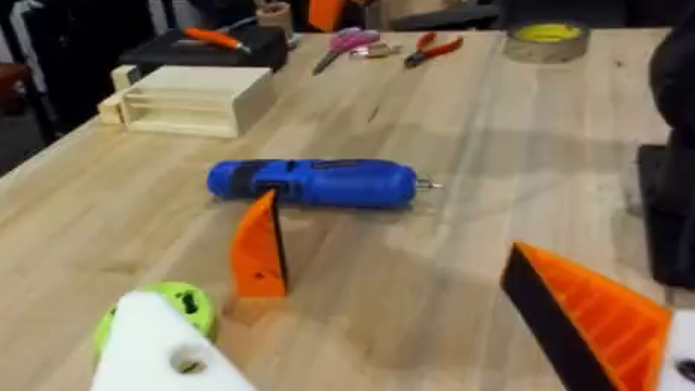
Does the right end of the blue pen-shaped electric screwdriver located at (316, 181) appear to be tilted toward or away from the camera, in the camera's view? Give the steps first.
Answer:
Ends: right (431, 189); left (207, 175)
Axis, left to right (right, down, forward): x=0.96, y=0.07, z=-0.26
Result: Toward
